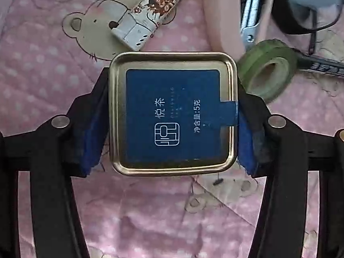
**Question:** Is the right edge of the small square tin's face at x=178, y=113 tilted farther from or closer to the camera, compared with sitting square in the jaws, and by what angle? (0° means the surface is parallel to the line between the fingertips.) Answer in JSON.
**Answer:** {"direction": "farther", "degrees": 3}

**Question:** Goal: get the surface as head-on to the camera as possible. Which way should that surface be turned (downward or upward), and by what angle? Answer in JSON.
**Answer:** {"turn": "up", "degrees": 5}

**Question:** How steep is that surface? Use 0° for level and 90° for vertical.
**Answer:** 9°

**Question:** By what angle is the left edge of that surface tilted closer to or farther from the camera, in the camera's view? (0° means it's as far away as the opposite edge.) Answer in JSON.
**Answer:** {"direction": "closer", "degrees": 6}

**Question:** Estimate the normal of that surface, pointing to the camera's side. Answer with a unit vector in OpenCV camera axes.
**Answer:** [0.08, 0.15, -0.99]

